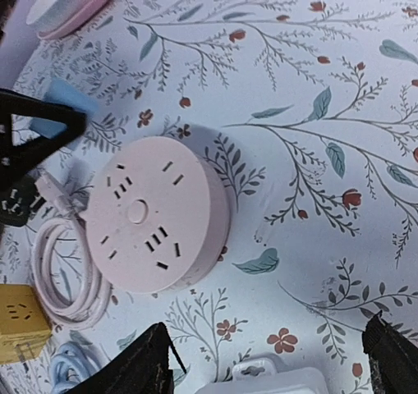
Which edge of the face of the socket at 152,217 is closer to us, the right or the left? right
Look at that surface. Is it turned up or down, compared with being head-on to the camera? up
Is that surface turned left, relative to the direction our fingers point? yes
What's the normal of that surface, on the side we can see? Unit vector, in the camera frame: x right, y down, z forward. (-0.41, -0.22, -0.88)
